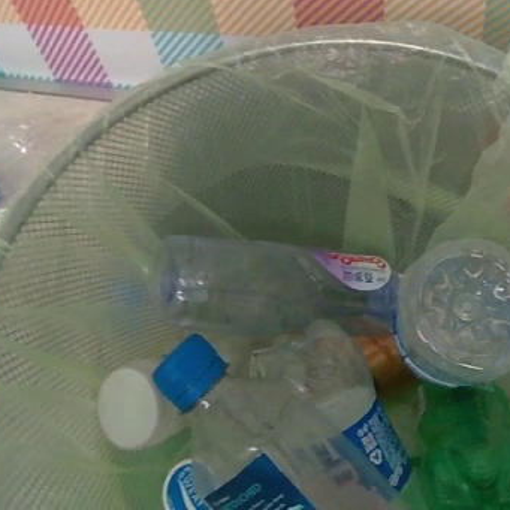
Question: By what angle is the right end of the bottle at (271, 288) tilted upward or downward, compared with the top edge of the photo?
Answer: 2° down

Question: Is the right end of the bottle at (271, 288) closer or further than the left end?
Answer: further

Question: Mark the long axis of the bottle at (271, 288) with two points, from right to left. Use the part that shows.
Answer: (395, 292) and (149, 284)

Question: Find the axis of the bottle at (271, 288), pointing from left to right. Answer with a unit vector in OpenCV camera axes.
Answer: (0.89, 0.05, 0.45)

